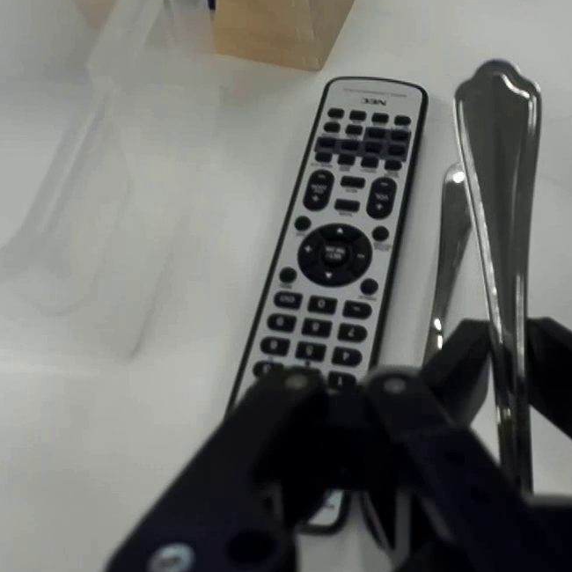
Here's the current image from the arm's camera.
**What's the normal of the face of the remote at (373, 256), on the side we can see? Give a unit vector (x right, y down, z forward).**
x=-0.12, y=-0.47, z=-0.87

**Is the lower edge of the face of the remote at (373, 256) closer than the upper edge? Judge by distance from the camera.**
Yes.

